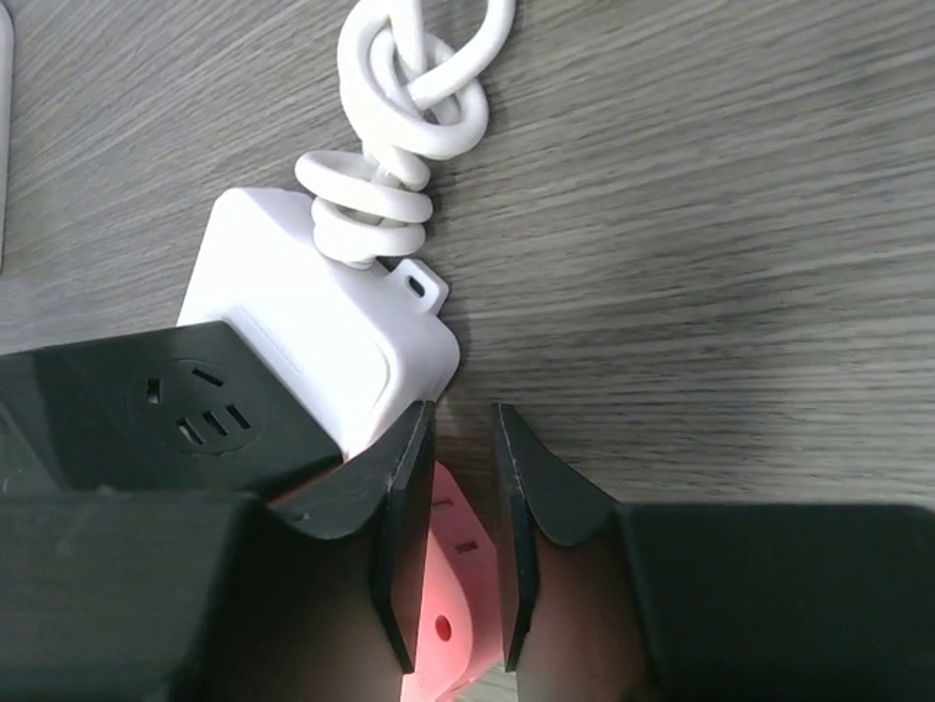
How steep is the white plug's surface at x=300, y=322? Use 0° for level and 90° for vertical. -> 6°
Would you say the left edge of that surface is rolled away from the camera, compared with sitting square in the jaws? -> yes
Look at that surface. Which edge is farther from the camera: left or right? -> the left edge
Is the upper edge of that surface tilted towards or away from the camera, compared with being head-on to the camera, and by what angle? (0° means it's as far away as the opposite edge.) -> towards the camera by 6°
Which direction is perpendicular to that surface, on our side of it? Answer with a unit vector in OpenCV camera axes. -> [-0.48, 0.11, -0.87]
